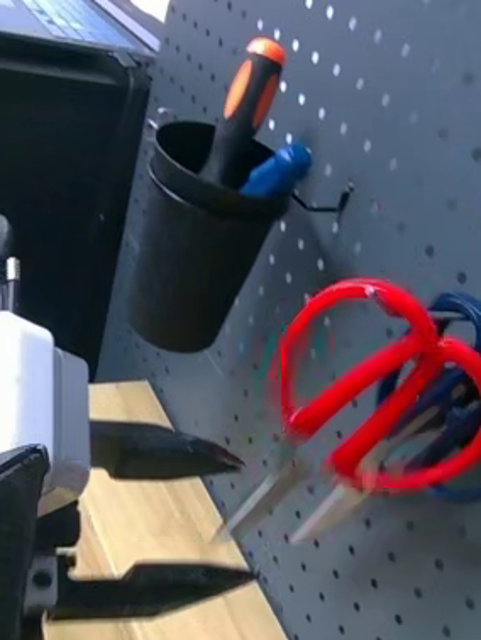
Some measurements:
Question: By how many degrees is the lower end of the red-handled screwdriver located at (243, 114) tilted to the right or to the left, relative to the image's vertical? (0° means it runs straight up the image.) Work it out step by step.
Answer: Ends: lower (219, 183); upper (269, 39)
Result: 19° left

